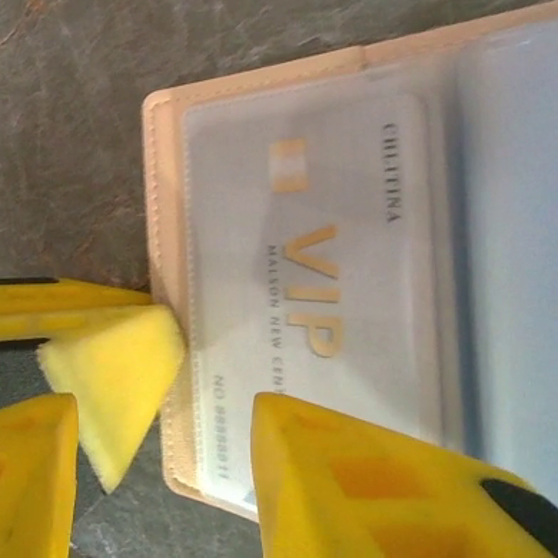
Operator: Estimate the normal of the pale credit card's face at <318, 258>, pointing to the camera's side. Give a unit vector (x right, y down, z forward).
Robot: [-0.53, 0.12, -0.84]
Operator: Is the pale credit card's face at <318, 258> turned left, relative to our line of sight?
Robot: yes
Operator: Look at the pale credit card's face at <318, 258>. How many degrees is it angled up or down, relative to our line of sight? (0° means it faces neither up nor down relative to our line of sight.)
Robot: down by 6°
